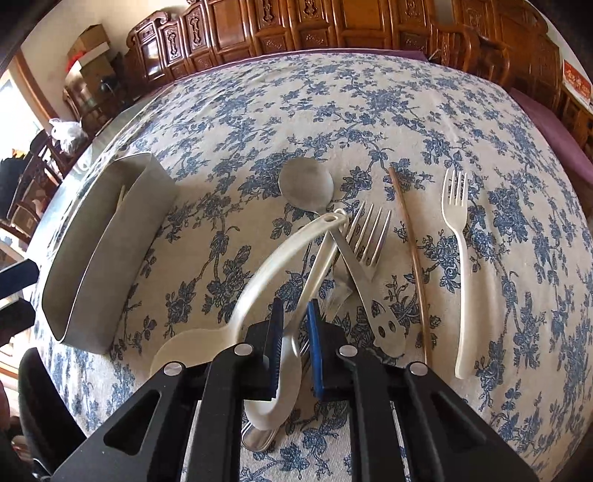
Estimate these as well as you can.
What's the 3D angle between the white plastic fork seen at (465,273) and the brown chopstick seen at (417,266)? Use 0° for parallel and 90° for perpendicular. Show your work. Ends: lower (463,379); upper (444,169)
Axis, upper to lower (right, down, forward): (-0.20, 0.86, -0.47)
Other ends: upper (390,166); lower (427,367)
Other axis, lower to upper: (0.03, -0.87, 0.49)
Result: 10 degrees.
